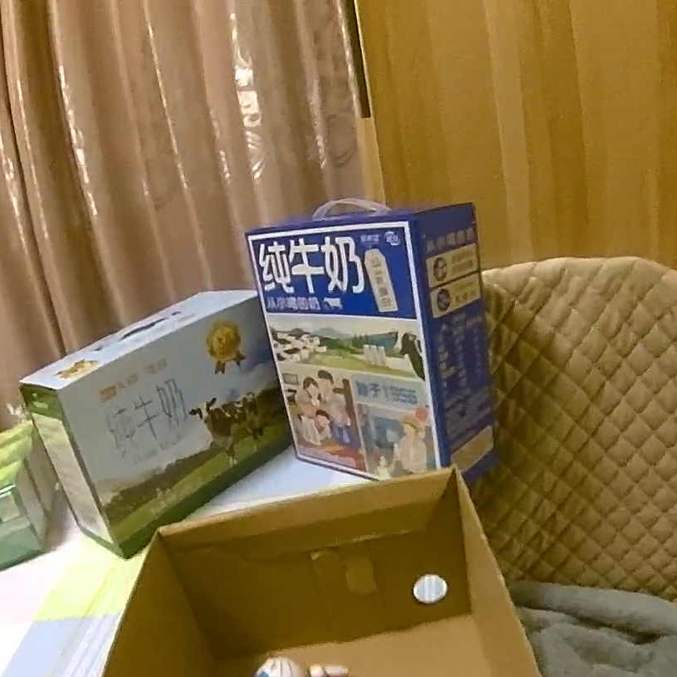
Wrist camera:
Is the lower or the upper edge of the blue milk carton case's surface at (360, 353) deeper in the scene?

Lower

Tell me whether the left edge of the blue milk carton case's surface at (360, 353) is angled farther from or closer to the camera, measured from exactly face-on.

Farther

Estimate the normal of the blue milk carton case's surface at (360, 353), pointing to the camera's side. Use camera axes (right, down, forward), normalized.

(-0.68, 0.32, -0.66)

